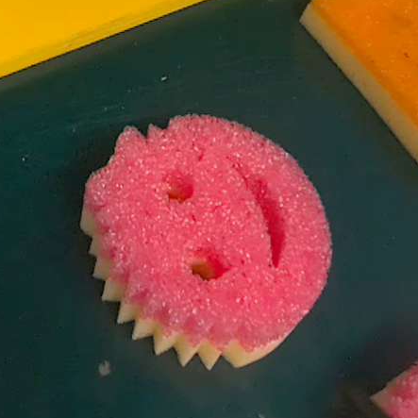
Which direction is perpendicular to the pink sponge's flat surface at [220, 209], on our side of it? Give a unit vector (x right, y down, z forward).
(0.24, -0.45, -0.86)
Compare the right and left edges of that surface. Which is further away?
right
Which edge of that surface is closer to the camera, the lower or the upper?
lower
